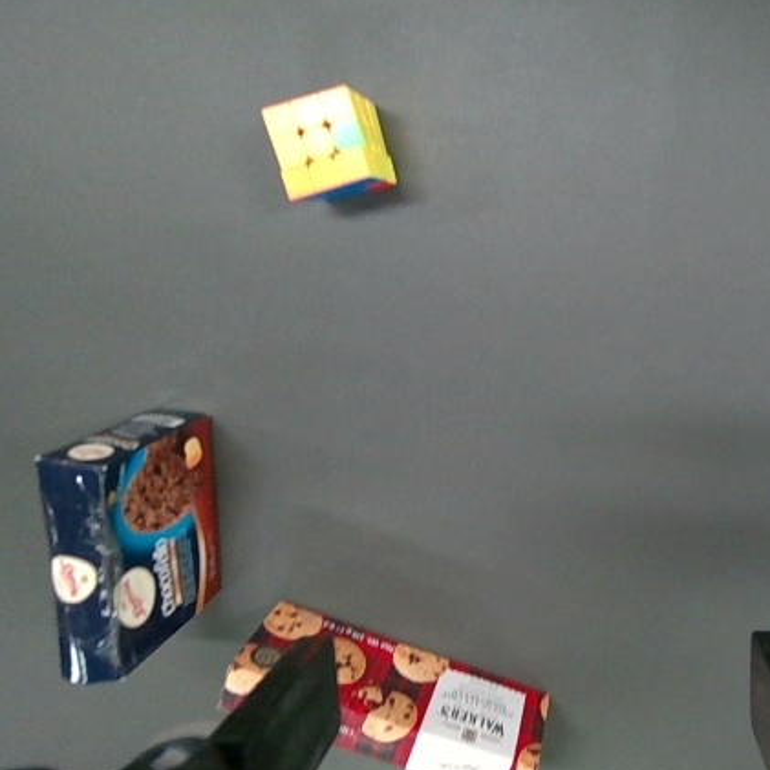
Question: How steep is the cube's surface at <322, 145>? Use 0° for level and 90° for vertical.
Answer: 4 deg

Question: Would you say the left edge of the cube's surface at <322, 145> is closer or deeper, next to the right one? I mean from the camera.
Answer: deeper

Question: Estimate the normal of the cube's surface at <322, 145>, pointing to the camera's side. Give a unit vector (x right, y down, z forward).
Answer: x=-0.24, y=0.22, z=-0.95

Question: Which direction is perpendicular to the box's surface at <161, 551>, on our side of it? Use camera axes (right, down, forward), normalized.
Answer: x=0.91, y=0.11, z=-0.40

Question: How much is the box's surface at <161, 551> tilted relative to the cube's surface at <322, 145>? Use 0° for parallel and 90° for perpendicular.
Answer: 79 deg

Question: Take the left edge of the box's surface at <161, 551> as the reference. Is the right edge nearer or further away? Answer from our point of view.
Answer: further away

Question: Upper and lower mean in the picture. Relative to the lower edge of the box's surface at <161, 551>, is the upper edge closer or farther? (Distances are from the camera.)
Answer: closer

